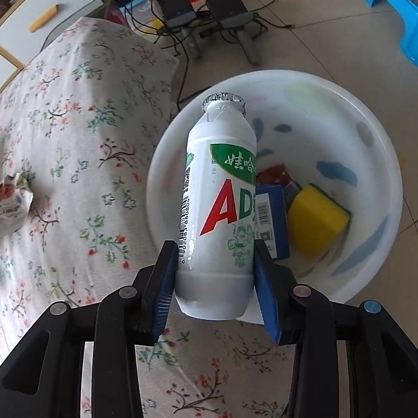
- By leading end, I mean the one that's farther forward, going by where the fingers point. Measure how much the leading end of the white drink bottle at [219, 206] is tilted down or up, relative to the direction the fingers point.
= 58° up.
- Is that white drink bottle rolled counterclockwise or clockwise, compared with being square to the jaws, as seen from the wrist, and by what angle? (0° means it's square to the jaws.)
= 4° clockwise.
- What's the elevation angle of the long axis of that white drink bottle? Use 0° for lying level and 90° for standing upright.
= 3°.
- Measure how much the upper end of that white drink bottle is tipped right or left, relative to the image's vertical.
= 3° right.
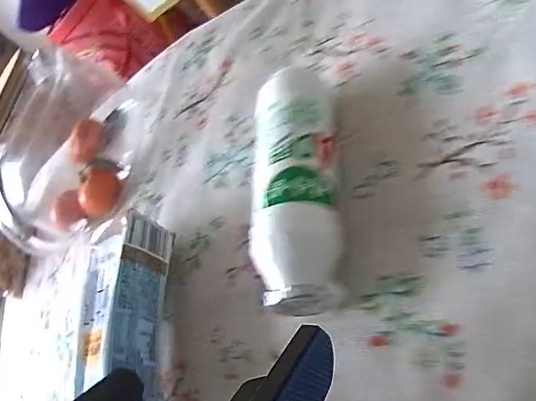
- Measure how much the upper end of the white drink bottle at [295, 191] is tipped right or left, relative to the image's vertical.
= 3° left.
